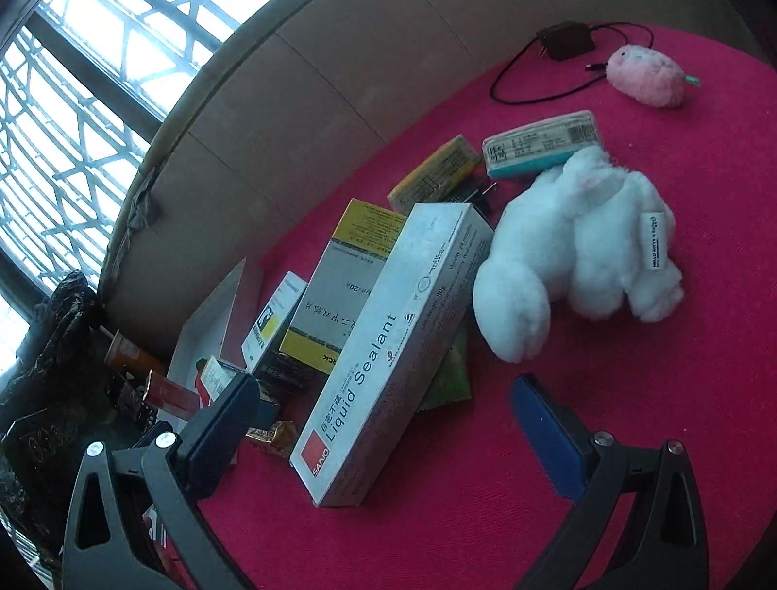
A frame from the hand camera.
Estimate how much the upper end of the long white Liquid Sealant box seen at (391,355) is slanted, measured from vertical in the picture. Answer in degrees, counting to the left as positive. -26
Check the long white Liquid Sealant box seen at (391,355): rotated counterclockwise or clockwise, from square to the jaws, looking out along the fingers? CW
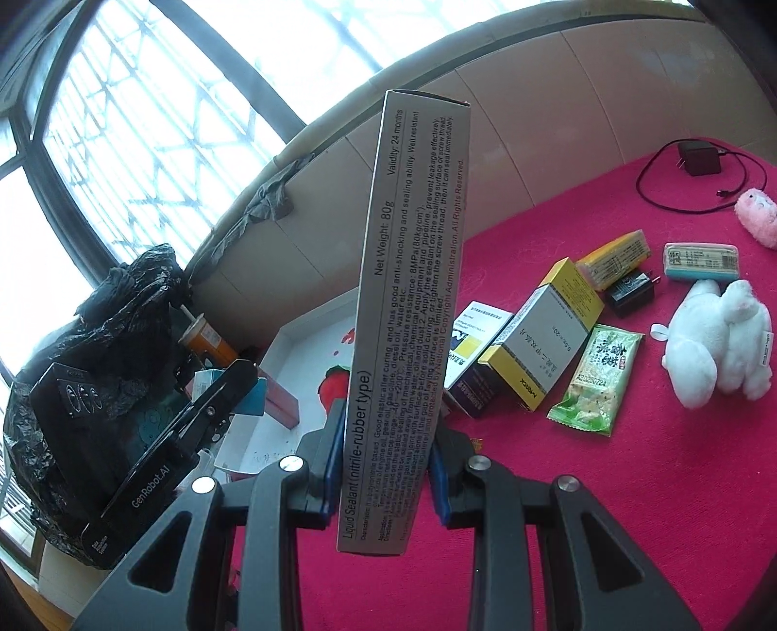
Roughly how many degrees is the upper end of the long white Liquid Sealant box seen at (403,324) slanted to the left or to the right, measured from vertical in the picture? right by 7°
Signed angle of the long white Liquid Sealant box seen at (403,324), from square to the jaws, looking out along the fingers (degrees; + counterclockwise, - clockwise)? -6
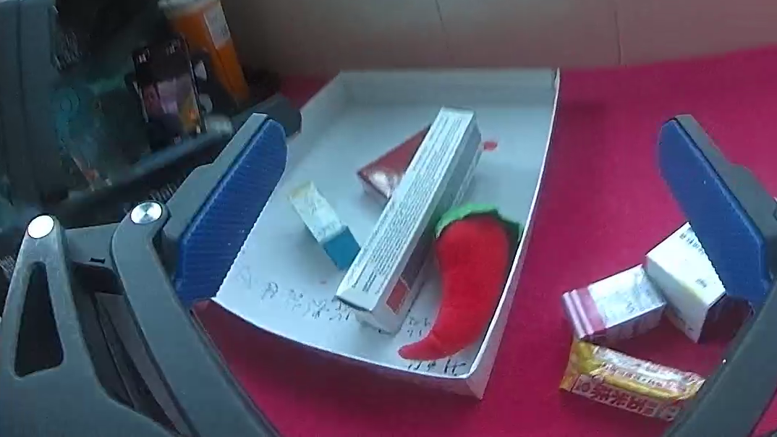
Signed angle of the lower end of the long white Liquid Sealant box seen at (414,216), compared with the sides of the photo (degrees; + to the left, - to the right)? 28
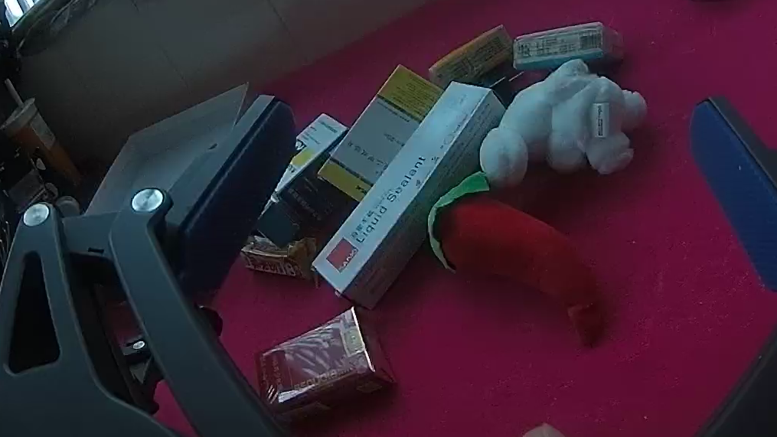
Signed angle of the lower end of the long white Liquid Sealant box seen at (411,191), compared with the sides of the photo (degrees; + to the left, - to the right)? 35
